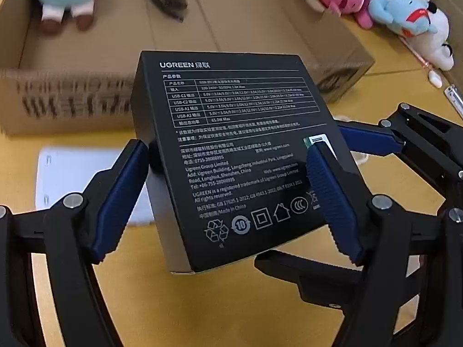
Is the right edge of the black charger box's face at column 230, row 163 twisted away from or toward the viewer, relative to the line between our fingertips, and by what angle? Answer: away from the viewer by 20°
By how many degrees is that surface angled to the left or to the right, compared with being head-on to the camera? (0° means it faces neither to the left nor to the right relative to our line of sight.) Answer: to the right by 22°
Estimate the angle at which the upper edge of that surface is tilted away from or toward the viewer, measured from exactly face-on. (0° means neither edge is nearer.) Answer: away from the viewer by 18°
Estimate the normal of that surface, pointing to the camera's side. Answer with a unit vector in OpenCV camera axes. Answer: x=0.36, y=-0.25, z=-0.90
